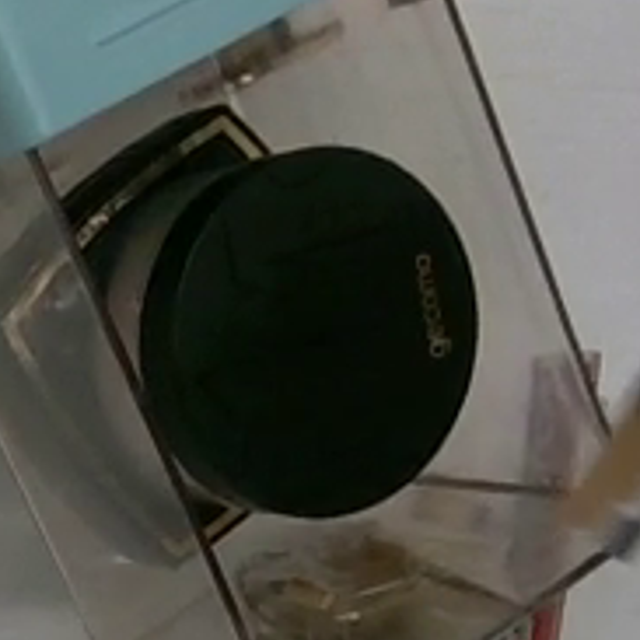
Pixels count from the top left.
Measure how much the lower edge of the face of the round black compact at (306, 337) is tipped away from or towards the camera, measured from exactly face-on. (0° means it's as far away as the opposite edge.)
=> 0°.
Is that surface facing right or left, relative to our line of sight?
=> Right.
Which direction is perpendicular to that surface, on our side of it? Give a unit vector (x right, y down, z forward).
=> [0.63, -0.02, -0.78]
